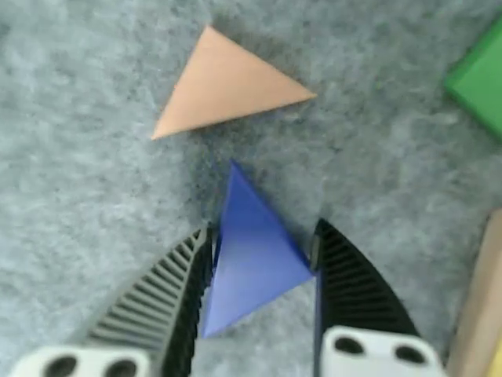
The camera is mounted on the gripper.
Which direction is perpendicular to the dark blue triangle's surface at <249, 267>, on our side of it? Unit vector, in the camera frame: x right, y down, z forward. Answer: x=-0.04, y=0.26, z=-0.97
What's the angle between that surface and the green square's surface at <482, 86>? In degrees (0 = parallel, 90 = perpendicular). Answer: 4 degrees
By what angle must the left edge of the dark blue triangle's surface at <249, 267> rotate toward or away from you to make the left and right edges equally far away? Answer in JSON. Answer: {"turn": "toward", "degrees": 3}
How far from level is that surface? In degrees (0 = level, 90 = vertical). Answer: 5 degrees
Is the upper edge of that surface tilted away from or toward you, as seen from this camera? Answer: Toward
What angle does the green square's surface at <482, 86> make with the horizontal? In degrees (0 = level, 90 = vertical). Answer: 2 degrees
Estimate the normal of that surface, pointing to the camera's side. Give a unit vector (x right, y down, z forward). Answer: x=-0.02, y=0.32, z=-0.95
